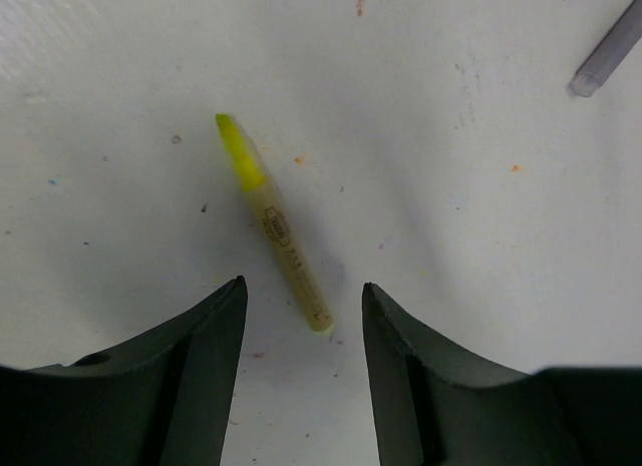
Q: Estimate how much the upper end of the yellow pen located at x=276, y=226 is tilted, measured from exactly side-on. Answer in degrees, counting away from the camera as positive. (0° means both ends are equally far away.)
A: -31
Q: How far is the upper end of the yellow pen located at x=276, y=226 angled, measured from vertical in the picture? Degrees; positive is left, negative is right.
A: 25
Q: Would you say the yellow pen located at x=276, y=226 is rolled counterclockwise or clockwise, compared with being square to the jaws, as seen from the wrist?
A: Counterclockwise
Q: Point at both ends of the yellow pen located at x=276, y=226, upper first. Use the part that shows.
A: x=224, y=111 and x=326, y=336
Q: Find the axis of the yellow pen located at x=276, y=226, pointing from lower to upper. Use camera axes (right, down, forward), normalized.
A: [-0.31, -0.80, -0.52]
